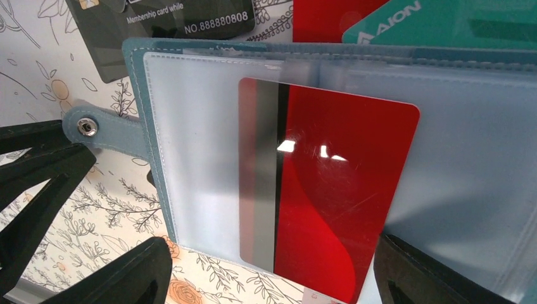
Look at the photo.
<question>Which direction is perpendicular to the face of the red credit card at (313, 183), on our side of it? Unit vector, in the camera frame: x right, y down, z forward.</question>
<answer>x=-0.37, y=0.42, z=-0.83</answer>
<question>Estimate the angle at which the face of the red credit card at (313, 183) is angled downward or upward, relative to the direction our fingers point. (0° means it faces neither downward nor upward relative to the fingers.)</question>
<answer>down by 1 degree</answer>
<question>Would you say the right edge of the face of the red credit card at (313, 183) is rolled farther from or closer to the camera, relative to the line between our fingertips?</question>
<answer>closer</answer>
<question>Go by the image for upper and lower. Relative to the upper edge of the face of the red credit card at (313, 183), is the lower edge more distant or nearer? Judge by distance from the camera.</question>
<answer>more distant</answer>
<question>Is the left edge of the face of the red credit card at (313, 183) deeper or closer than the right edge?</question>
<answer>deeper</answer>
